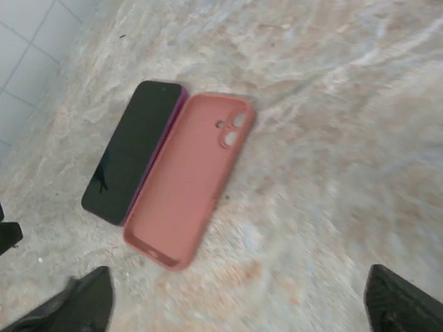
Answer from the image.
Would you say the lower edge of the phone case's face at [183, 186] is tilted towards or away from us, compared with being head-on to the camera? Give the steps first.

Normal (right, down, forward): [-0.49, -0.36, -0.80]
Result: towards

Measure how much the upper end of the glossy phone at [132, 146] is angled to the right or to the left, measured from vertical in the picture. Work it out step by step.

Ends: upper [166, 77]; lower [97, 217]
Result: 26 degrees right

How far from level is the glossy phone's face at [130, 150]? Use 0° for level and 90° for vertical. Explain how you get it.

Normal (right, down, forward): [-0.49, -0.36, -0.80]
Up: [-0.47, -0.38, -0.79]
Result: 1 degree

